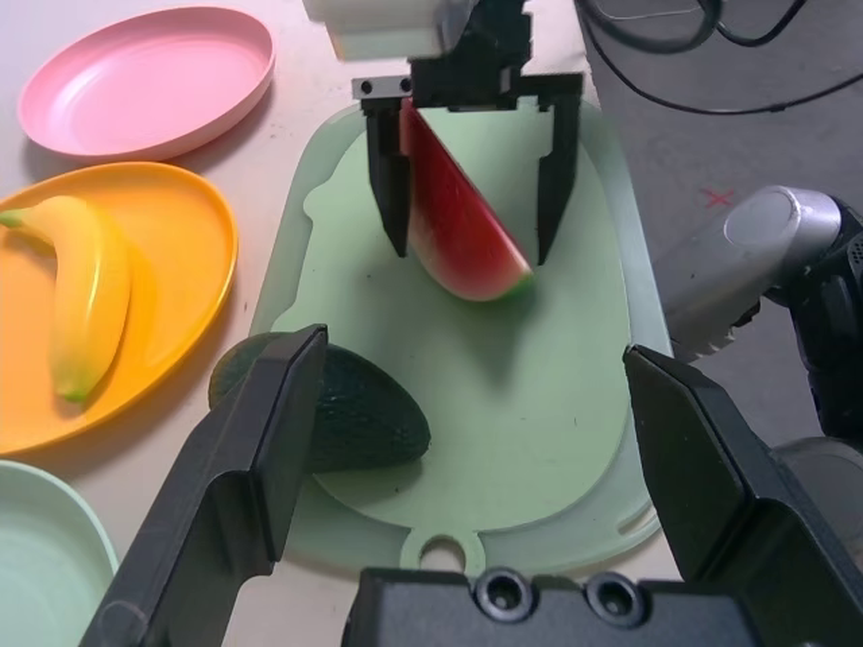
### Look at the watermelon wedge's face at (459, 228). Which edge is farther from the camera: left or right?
Left

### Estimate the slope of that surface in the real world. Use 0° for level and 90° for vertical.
58 degrees

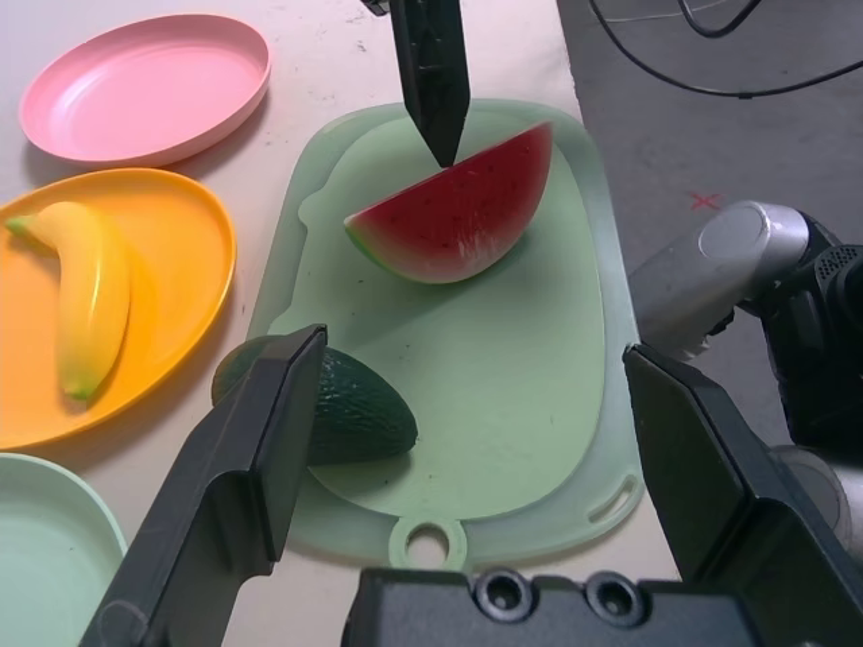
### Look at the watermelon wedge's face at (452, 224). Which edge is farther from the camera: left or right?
Right

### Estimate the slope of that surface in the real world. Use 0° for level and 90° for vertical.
66 degrees

